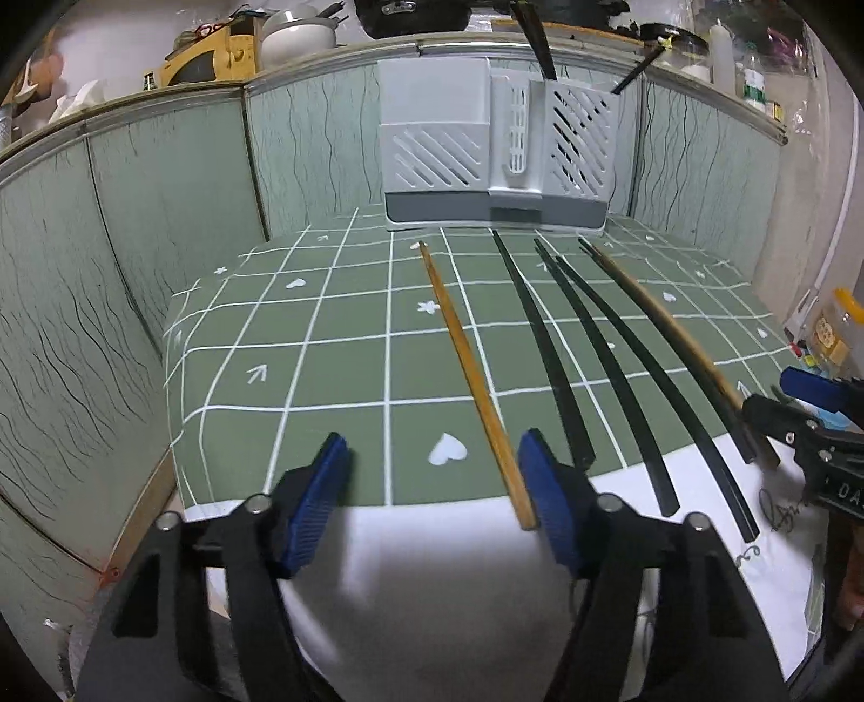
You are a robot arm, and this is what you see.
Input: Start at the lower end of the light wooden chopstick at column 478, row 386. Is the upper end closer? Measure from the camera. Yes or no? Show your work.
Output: Ends: upper column 420, row 241; lower column 530, row 531
Axis, lower to upper (right, down, forward): (-0.18, -0.64, 0.74)
Result: No
